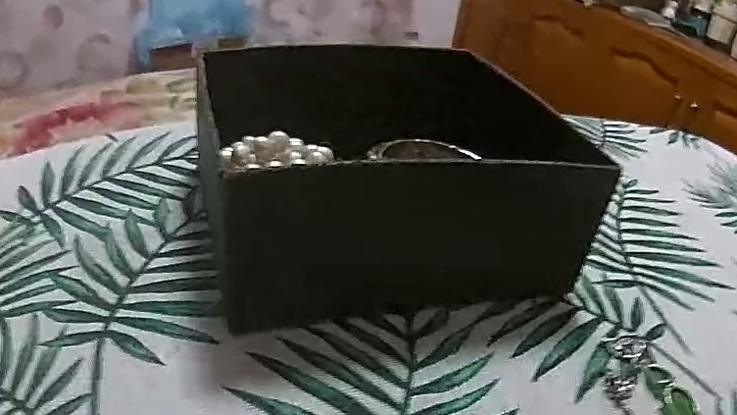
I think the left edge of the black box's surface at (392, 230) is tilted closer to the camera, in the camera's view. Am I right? Yep
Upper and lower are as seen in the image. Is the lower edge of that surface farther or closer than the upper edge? Farther
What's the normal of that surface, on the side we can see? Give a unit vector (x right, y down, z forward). [0.29, 0.52, -0.81]
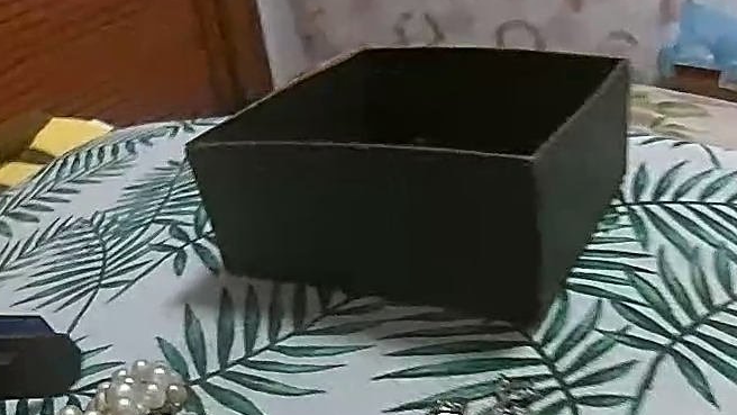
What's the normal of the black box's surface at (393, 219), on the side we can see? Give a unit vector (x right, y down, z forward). [-0.49, 0.47, -0.74]
